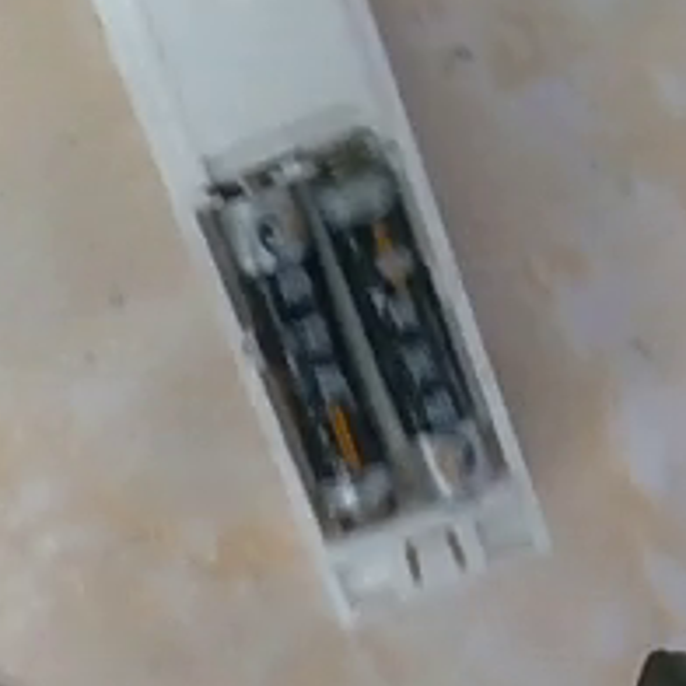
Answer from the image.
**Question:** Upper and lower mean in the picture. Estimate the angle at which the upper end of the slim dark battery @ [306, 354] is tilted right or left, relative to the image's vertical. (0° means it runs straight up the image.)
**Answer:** 19° left.

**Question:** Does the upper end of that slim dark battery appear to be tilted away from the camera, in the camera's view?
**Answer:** No.

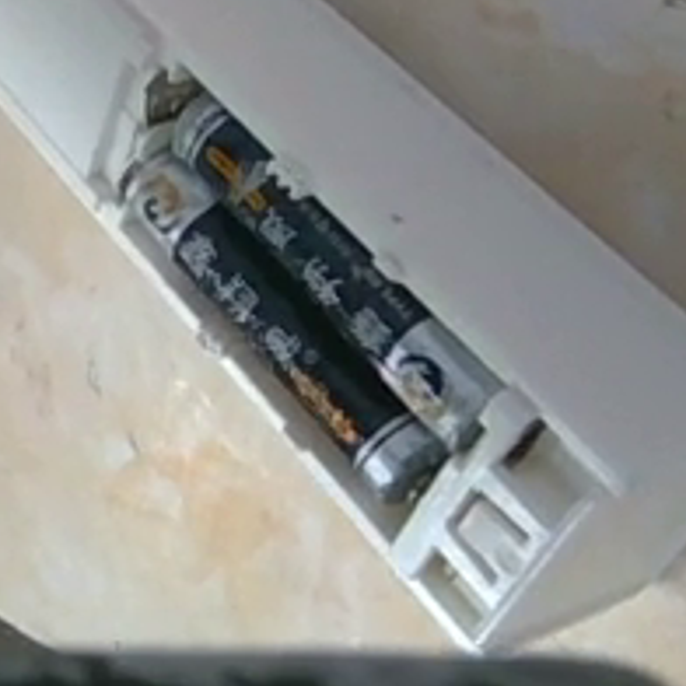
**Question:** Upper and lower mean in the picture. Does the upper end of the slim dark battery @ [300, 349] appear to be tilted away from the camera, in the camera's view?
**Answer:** Yes.

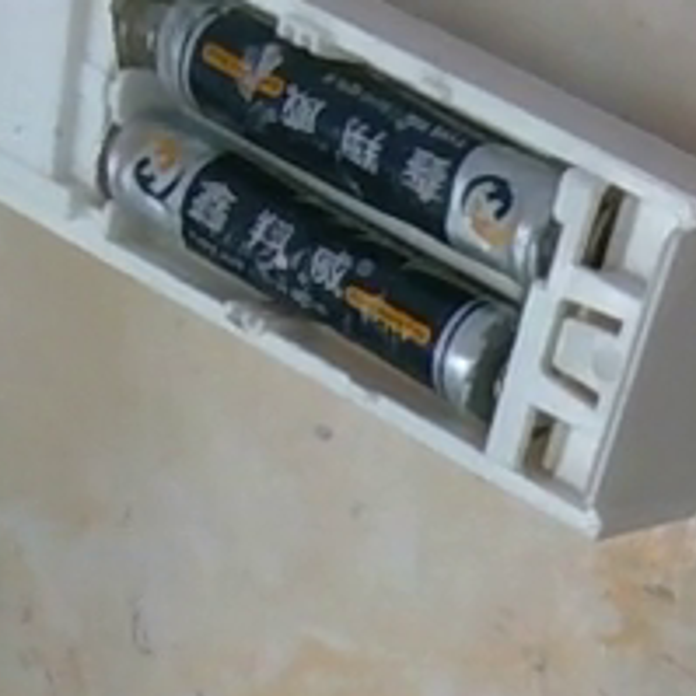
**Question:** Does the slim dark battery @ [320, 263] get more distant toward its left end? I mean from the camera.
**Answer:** Yes.

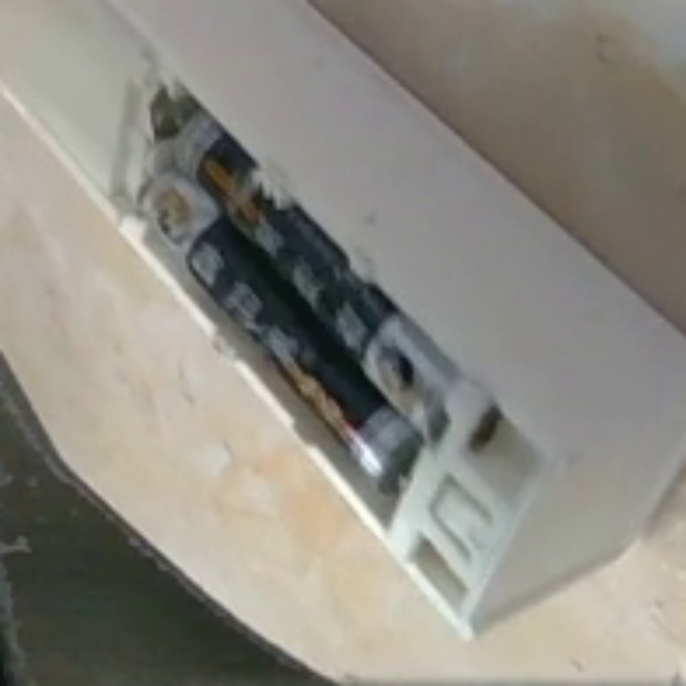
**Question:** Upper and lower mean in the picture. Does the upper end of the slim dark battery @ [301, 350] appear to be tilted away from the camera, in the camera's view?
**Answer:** Yes.

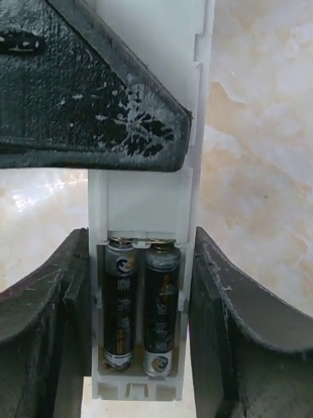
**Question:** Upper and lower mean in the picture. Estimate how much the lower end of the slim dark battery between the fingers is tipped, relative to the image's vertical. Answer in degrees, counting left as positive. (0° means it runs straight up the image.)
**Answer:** 3

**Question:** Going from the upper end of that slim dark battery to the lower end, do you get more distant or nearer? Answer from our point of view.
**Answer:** More distant.

